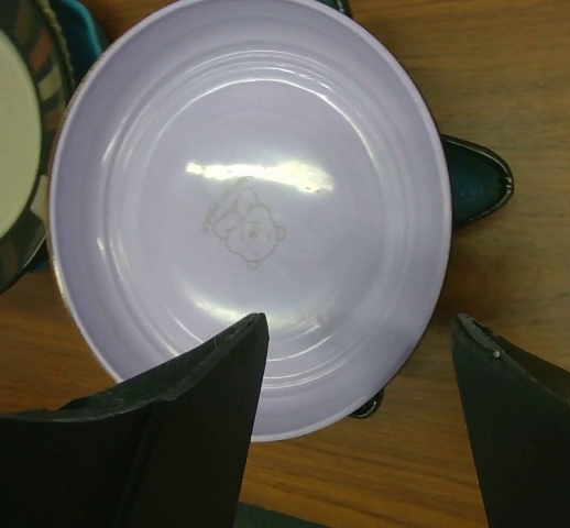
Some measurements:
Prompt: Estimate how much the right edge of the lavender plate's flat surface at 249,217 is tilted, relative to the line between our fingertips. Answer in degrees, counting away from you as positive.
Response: -12

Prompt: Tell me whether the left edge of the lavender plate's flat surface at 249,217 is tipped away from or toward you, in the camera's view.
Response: Away

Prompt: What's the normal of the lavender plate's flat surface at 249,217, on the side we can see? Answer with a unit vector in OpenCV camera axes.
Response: (-0.38, 0.07, -0.92)

